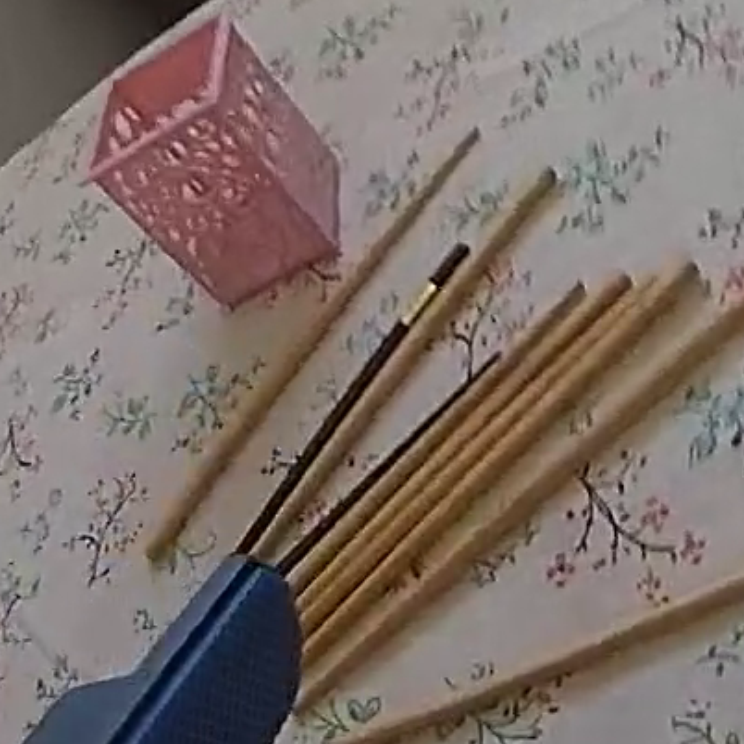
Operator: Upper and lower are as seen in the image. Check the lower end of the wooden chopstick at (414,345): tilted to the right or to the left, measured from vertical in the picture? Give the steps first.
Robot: Ends: lower (279,520); upper (554,172)
Result: Left.
